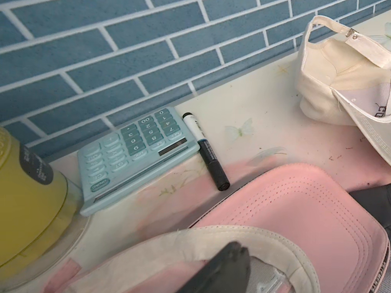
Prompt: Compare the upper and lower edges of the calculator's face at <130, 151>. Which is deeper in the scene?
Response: upper

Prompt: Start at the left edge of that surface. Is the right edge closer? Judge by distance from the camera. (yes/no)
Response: yes

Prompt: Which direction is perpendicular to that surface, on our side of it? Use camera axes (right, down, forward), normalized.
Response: x=-0.39, y=-0.68, z=-0.62

